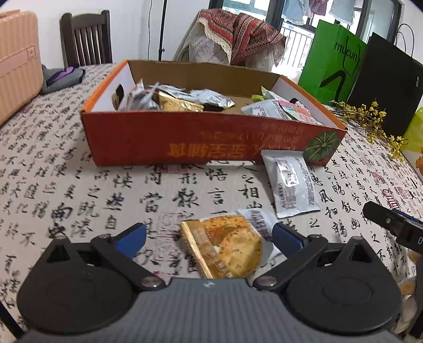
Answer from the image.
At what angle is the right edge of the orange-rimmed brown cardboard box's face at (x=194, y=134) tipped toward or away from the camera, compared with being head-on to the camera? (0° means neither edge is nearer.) 7° away from the camera.
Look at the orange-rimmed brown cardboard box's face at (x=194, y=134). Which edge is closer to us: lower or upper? The upper edge.
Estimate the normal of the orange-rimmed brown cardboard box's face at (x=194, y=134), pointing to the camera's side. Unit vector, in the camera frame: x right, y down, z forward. x=0.17, y=0.74, z=-0.65
